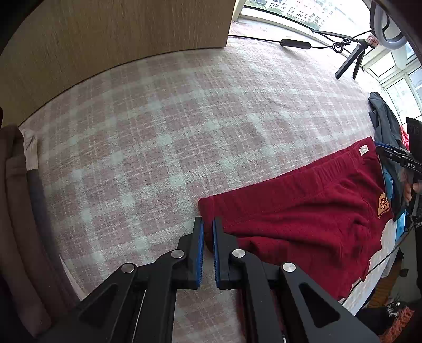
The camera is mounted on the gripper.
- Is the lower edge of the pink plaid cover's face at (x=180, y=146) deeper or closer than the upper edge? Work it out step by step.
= Normal (right, down, forward): [0.20, -0.22, -0.95]
Result: Closer.
